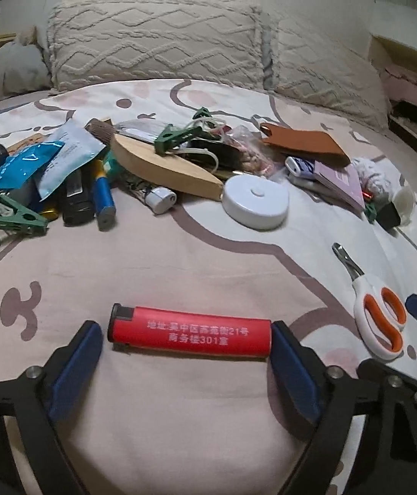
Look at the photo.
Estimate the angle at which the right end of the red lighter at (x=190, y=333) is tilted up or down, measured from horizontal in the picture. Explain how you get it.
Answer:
Ends: right (x=271, y=341); left (x=109, y=320)
Result: 7° down.
